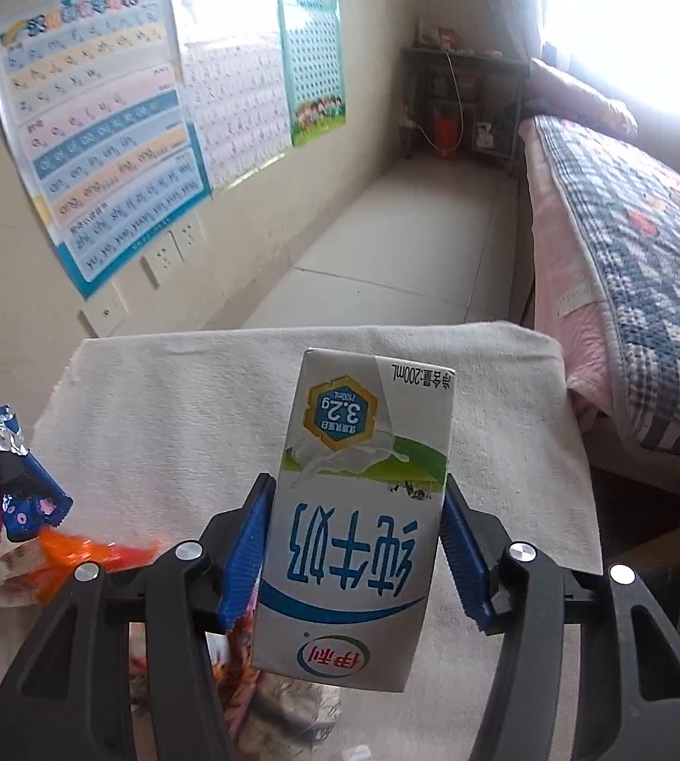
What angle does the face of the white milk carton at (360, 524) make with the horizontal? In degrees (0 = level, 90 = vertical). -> 17 degrees
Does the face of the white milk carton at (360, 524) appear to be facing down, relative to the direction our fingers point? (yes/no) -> no
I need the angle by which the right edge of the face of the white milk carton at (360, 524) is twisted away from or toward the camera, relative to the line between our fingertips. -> 1 degree toward the camera
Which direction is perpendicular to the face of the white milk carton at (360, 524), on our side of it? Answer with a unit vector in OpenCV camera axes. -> x=-0.05, y=-0.34, z=-0.94
